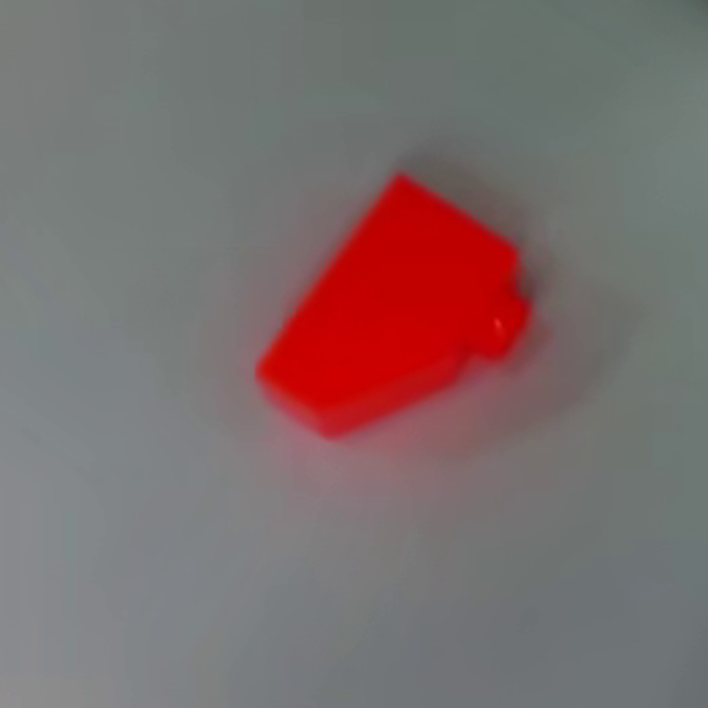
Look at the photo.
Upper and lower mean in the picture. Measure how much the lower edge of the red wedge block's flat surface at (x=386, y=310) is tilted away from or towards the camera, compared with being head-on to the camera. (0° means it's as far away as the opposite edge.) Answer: towards the camera by 15°
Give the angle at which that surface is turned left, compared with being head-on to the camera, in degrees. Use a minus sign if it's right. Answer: 2
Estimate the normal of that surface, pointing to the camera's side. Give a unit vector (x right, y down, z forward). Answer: (-0.06, -0.23, -0.97)
